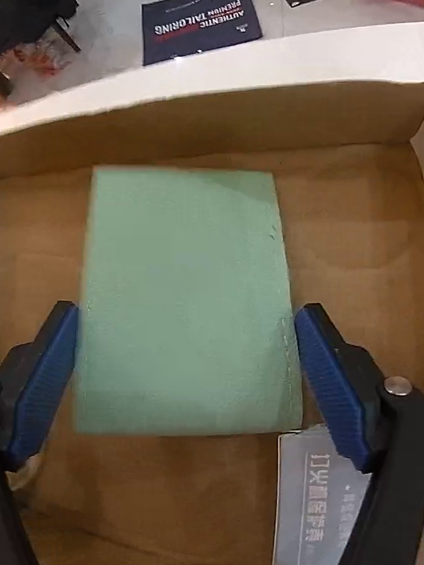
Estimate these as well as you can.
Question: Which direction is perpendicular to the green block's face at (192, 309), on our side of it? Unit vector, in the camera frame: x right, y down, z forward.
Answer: (0.15, -0.25, -0.96)

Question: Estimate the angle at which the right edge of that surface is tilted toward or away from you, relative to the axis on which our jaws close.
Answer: Away from me by 5°.

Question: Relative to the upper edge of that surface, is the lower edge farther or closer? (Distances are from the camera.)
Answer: Closer.

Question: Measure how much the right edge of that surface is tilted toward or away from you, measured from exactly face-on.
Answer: Away from me by 6°.

